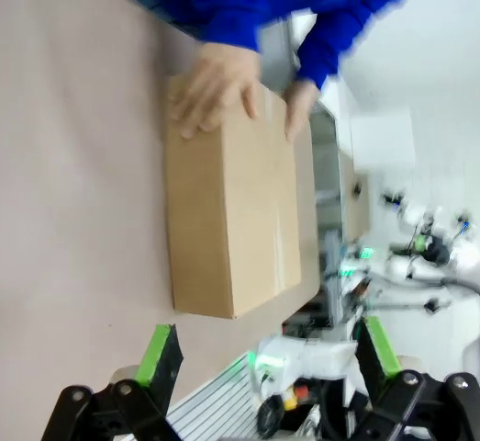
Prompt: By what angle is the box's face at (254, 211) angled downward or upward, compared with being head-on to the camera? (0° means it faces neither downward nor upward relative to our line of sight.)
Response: upward by 6°

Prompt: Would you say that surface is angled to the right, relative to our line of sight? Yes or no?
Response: yes

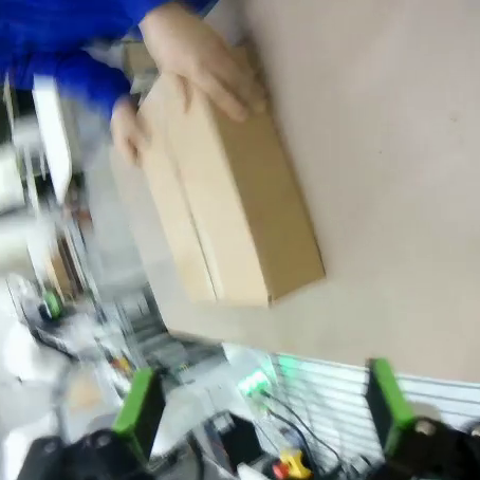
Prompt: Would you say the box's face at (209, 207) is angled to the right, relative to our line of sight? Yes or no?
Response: no

